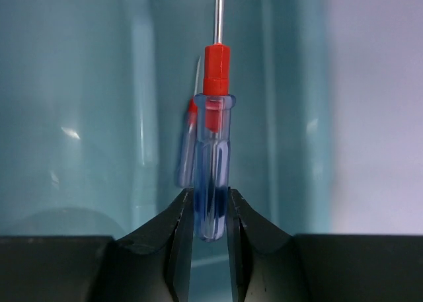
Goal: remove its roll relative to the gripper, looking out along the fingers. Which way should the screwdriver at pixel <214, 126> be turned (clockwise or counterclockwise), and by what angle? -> Turn it counterclockwise by 4°
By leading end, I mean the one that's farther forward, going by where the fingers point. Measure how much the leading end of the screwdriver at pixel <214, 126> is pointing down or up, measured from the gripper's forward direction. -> Up by 55°
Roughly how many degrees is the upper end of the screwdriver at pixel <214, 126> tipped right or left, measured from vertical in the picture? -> Right by 2°
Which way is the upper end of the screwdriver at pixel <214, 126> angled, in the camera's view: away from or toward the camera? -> Toward the camera
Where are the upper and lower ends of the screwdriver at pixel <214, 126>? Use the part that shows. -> <219, 0> and <209, 241>
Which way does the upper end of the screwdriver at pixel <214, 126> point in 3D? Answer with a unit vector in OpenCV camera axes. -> [0.04, -0.98, -0.21]
